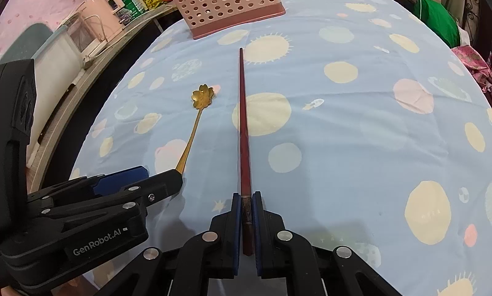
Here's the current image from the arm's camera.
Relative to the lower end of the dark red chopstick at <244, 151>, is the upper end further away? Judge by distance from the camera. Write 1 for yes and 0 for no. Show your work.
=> Ends: upper <240, 48>; lower <248, 255>
Axis, lower to upper (right, down, forward): [-0.03, -0.83, 0.56]
Result: 1
